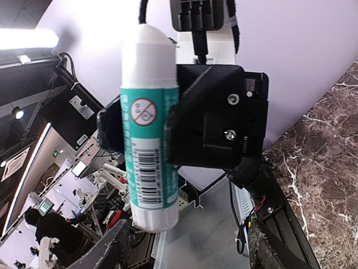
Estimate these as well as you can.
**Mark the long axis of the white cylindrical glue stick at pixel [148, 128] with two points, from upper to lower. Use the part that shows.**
[147, 24] and [155, 232]

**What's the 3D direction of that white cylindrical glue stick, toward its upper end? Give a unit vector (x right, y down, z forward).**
(0.00, -0.96, -0.28)

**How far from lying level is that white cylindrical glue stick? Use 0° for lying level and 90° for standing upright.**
44 degrees.

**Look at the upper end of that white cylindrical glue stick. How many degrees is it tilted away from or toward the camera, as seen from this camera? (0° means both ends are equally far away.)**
19 degrees toward the camera.

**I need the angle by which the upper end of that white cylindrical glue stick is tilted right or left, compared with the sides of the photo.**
2 degrees left.

